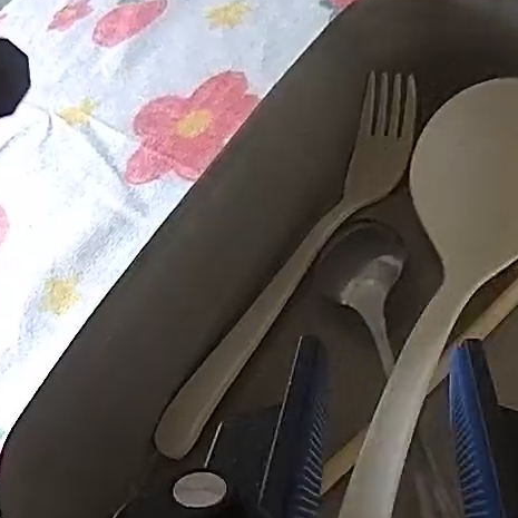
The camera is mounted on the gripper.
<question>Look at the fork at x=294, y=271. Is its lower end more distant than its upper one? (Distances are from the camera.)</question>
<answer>no</answer>
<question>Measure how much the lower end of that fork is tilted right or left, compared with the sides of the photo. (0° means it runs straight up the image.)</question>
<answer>37° left</answer>
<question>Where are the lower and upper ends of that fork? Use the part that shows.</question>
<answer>x=158, y=451 and x=432, y=90</answer>
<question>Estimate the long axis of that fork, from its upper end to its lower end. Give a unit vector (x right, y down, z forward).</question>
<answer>(-0.60, 0.75, -0.28)</answer>
